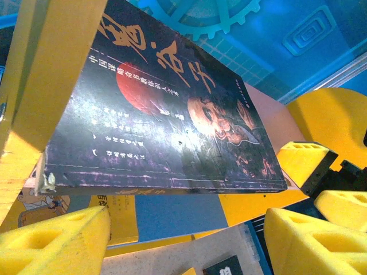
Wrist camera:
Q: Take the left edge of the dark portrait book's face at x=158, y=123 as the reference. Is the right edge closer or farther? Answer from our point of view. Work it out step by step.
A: Normal (right, down, forward): [0.65, -0.45, -0.62]
Result: Farther
